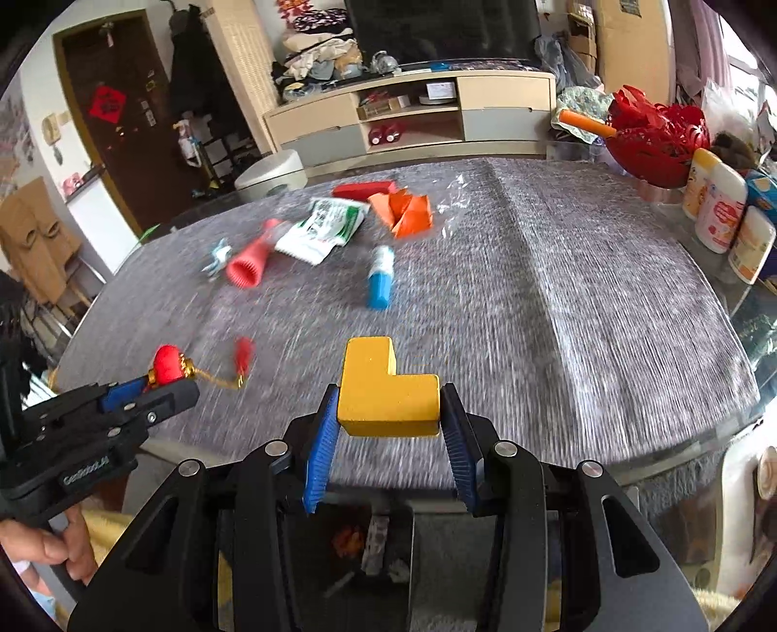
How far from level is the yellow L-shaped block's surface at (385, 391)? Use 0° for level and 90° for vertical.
5°.
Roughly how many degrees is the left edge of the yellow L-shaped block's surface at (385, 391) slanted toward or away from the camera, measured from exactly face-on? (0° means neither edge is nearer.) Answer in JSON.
{"direction": "away", "degrees": 9}
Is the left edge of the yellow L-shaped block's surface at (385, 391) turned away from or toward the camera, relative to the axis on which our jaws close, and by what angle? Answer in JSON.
{"direction": "away", "degrees": 8}
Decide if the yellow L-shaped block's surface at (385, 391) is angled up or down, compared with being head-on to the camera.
Up.
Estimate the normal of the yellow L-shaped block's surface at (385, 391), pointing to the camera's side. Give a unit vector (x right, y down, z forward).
(-0.13, -0.66, -0.74)
